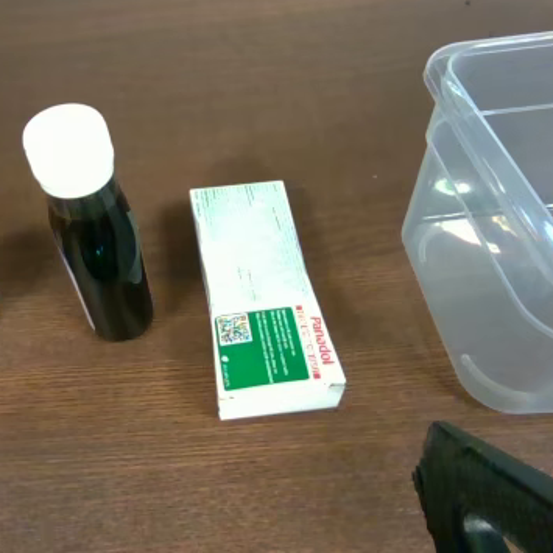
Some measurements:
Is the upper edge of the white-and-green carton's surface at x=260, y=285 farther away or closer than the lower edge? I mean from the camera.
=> Farther away.
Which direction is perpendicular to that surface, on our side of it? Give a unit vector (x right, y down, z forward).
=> (0.05, -0.61, -0.79)
